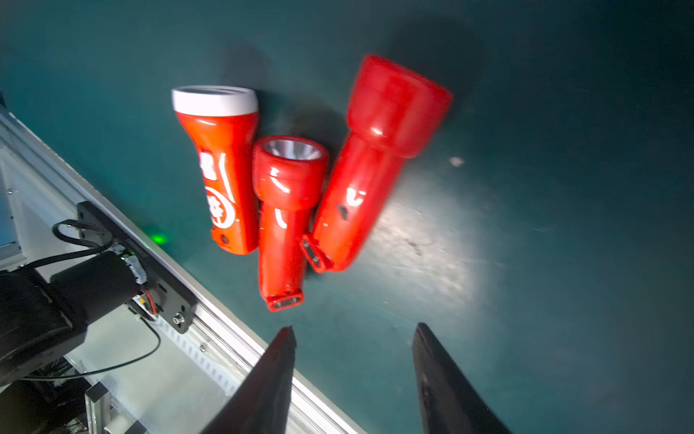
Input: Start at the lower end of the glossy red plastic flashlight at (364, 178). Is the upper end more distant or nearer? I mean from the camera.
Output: nearer
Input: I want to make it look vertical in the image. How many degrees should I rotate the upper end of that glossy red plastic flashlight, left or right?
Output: turn it 23° left
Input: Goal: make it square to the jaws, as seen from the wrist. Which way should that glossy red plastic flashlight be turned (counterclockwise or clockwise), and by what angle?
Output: turn it 21° counterclockwise
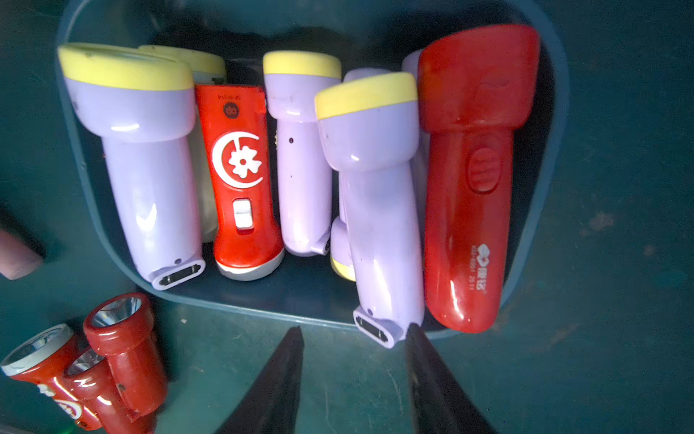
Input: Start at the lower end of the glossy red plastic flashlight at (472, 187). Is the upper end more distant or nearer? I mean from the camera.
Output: nearer
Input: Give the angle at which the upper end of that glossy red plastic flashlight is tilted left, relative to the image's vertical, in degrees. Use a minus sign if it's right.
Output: -3
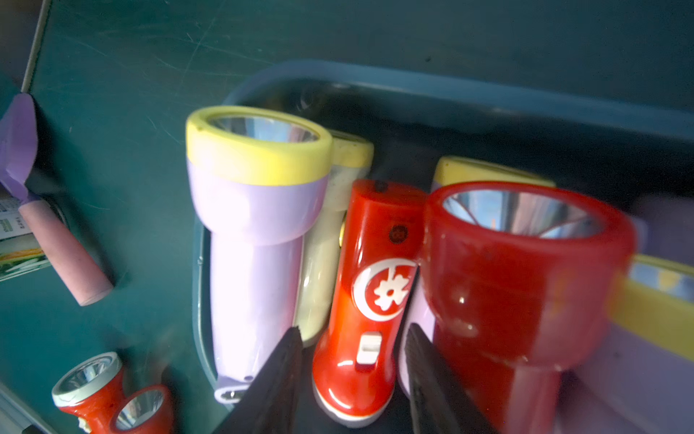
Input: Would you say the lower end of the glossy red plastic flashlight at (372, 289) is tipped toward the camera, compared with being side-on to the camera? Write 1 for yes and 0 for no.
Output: 0
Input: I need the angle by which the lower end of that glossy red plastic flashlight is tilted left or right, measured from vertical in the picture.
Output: 12° left
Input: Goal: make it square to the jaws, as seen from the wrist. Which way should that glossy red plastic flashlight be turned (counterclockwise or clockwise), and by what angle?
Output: turn it 10° counterclockwise
